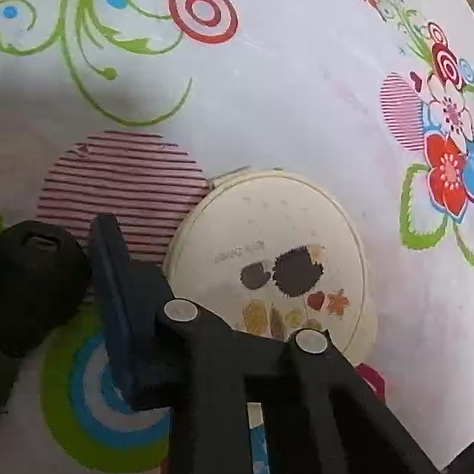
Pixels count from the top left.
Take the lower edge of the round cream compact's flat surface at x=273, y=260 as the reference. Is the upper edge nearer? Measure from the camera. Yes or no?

No

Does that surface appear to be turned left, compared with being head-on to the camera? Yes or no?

No

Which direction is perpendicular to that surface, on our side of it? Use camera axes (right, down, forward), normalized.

[0.41, -0.21, -0.89]

